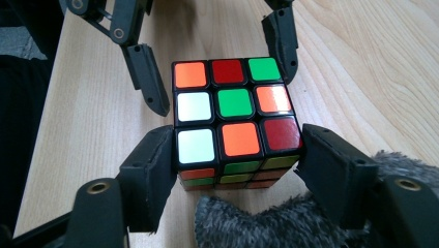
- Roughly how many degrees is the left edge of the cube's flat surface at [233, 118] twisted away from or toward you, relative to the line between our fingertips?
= toward by 2 deg
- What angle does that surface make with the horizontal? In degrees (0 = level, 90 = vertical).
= 2 deg
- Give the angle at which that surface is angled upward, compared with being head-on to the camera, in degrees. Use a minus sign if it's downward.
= 26
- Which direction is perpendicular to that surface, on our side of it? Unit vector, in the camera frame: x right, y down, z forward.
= (0.04, -0.42, -0.91)
